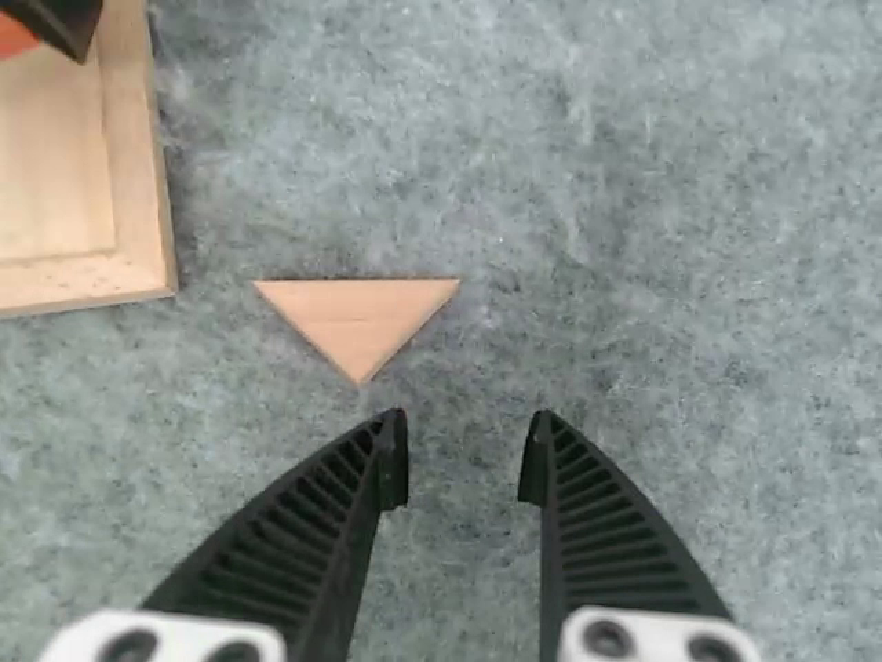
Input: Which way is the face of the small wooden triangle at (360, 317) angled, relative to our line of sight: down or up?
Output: Up
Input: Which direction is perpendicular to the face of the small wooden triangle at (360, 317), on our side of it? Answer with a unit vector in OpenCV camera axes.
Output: (0.12, -0.19, -0.98)
